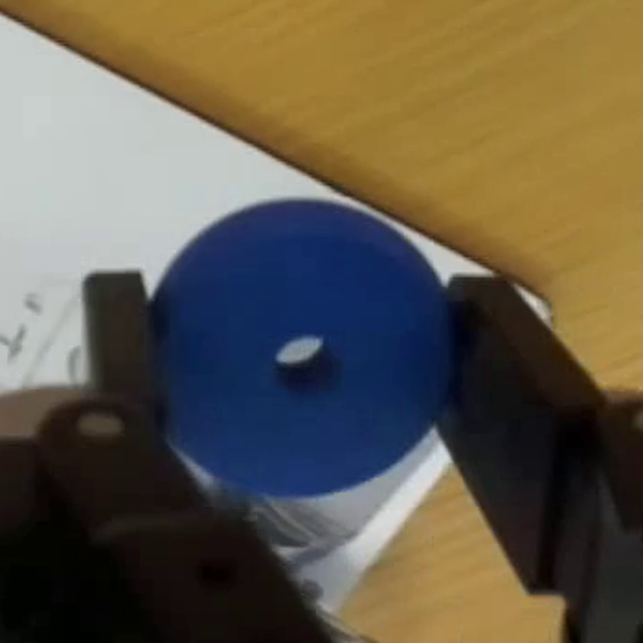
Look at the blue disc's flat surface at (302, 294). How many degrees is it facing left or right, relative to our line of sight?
5 deg right
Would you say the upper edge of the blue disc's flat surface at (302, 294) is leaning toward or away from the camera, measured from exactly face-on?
toward
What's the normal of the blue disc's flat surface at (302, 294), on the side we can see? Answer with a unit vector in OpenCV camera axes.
x=0.09, y=0.29, z=-0.95
